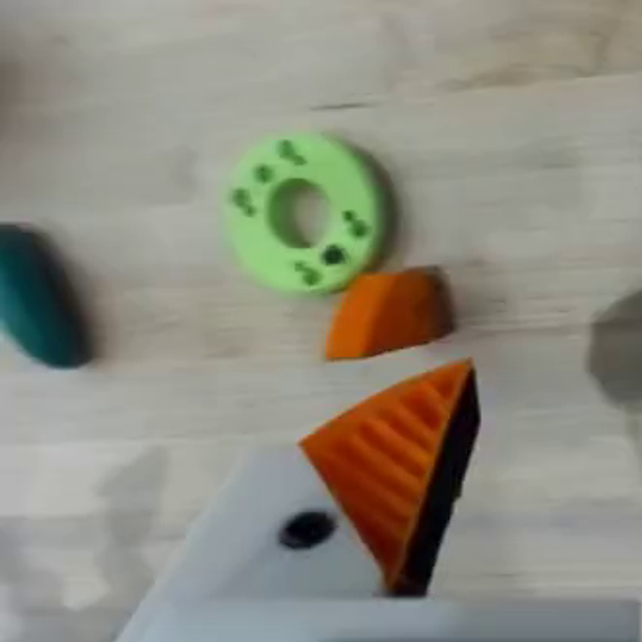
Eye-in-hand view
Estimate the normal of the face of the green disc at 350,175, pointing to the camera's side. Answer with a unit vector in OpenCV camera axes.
[-0.50, 0.08, -0.86]
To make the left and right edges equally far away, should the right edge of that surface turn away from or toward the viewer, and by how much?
turn it 28° away from the viewer
